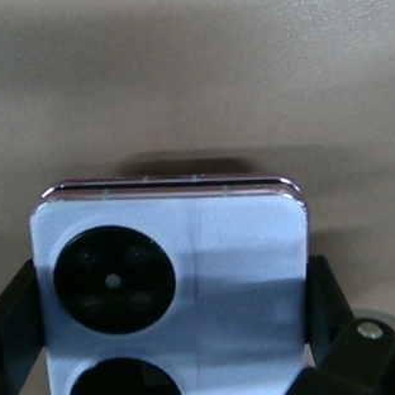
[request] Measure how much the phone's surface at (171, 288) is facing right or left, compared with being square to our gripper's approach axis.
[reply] 2 degrees right
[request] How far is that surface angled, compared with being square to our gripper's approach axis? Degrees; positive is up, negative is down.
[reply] -2
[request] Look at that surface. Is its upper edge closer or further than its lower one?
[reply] closer
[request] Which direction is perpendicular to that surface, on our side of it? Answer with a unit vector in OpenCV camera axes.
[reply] x=0.01, y=0.35, z=-0.94
